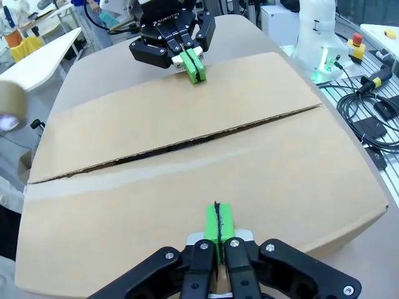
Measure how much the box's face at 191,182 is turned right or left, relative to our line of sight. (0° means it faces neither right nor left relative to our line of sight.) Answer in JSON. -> {"direction": "left", "degrees": 12}
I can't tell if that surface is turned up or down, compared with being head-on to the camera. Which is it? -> up
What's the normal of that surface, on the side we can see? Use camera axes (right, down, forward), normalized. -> x=-0.16, y=-0.59, z=-0.79
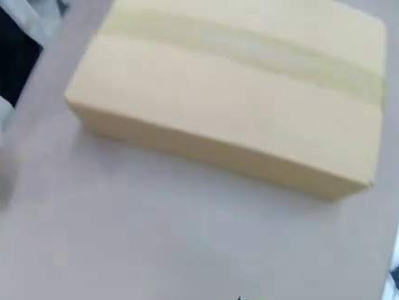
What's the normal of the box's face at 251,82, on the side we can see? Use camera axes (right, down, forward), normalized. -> x=0.01, y=-0.28, z=-0.96
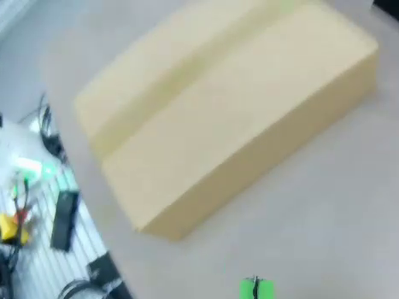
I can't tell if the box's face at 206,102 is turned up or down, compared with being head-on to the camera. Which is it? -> up
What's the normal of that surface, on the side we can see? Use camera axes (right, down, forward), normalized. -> x=-0.38, y=-0.37, z=-0.85
